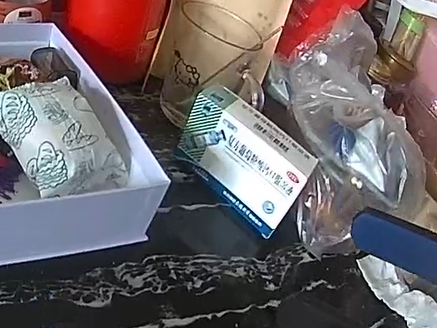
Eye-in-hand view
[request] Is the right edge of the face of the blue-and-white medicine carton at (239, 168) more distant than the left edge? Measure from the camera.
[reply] no
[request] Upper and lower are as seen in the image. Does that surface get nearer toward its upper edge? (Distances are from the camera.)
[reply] yes
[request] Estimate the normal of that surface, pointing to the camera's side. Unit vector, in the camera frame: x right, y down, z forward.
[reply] [-0.44, 0.35, -0.83]
